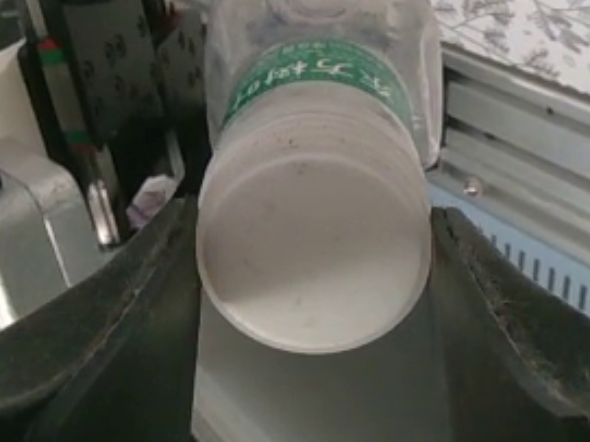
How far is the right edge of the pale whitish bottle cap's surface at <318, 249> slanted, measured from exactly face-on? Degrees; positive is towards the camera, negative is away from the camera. 2
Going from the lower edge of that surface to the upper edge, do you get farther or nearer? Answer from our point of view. Nearer.
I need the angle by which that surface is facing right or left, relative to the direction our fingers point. 1 degree left.
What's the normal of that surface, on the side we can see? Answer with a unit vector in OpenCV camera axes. (-0.06, 0.43, -0.90)
